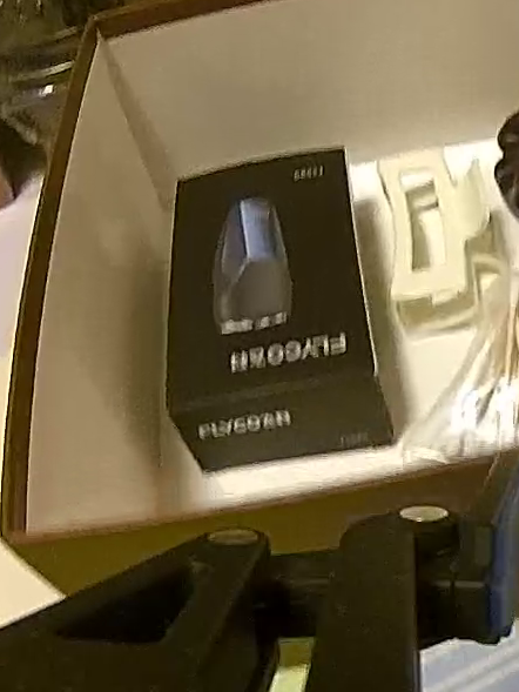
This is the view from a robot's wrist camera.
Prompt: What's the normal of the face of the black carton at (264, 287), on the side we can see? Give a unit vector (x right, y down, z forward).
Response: (-0.24, -0.59, -0.77)

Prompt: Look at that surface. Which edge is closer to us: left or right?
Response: Right.

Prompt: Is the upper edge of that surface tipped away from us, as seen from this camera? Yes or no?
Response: Yes.

